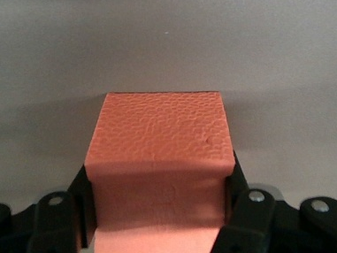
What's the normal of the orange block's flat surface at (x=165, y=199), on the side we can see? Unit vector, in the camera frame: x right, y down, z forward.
[0.01, 0.49, -0.87]
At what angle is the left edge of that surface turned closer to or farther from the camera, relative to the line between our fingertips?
Closer by 3 deg
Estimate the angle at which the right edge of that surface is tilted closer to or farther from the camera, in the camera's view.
Farther by 1 deg
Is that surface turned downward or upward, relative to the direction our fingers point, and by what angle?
Down by 9 deg
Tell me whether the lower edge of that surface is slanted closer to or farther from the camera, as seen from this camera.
Farther
